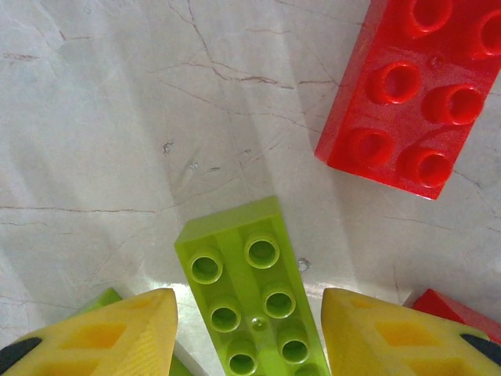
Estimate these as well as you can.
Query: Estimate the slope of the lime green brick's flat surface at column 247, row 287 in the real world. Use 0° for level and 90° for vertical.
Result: 1°
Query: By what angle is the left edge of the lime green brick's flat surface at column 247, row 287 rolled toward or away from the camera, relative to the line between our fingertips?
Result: 0°
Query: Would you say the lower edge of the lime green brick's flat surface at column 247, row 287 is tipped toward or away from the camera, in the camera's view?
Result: away from the camera
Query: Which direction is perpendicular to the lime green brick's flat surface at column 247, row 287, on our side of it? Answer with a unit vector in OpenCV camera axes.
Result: [0.01, 0.23, -0.97]
